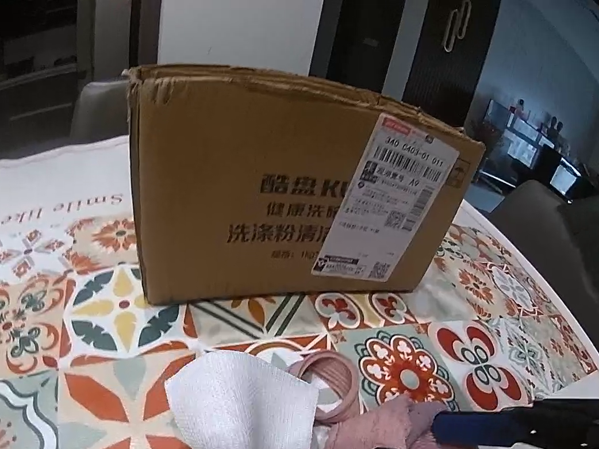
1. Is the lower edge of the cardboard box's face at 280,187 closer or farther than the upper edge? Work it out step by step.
Normal (right, down, forward): [0.35, 0.52, -0.78]
Result: Farther.
